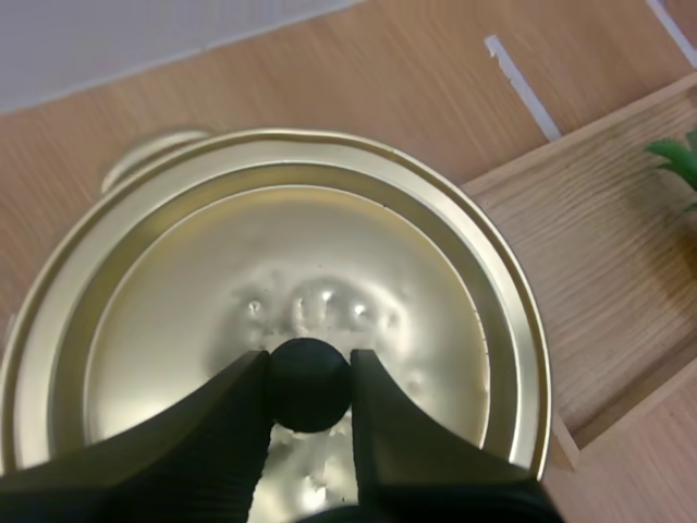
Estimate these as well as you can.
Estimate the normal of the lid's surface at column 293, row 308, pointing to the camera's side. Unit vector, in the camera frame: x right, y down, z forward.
(0.16, -0.13, -0.98)
